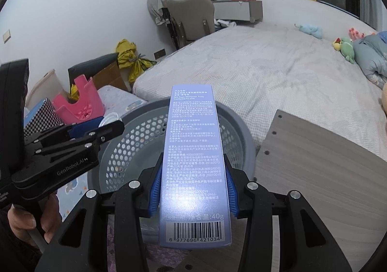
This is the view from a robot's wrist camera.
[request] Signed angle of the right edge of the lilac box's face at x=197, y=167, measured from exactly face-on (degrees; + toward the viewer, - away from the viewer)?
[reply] -1
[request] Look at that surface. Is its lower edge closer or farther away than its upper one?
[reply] Closer.
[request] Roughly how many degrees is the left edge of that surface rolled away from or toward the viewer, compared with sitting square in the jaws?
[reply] 1 degree away from the viewer.
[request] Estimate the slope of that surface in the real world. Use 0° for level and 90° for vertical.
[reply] 10 degrees.
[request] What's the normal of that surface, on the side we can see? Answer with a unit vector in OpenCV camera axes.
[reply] (-0.01, -0.57, -0.82)
